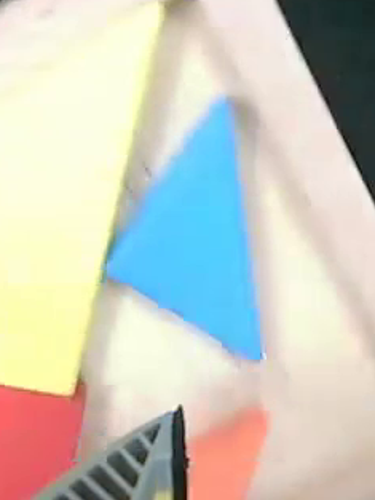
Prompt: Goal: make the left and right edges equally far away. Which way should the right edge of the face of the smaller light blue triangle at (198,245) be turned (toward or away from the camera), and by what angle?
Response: Turn it toward the camera by 6°

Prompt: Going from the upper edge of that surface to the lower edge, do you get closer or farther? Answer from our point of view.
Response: Farther

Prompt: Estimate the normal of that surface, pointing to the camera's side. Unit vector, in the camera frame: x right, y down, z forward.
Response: (0.08, 0.33, -0.94)

